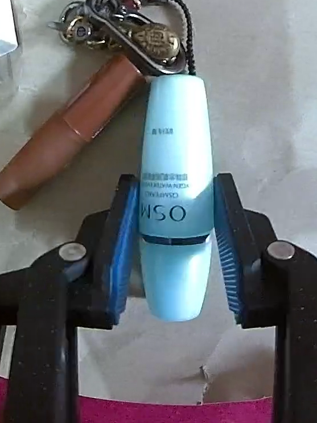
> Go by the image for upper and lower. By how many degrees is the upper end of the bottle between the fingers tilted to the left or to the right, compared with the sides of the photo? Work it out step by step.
Ends: upper (178, 74); lower (177, 321)
Result: 0 deg
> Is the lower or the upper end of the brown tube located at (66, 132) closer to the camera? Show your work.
Ends: lower (1, 201); upper (134, 65)
Axis, upper to lower (right, down, forward): x=-0.70, y=0.71, z=0.13
Result: upper
